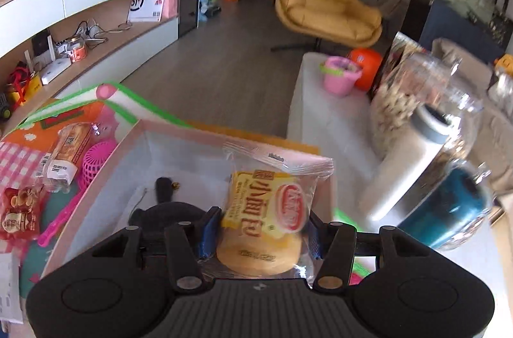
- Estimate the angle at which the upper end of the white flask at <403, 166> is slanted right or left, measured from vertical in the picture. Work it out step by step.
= Ends: upper <439, 112>; lower <362, 216>
Result: right by 36 degrees
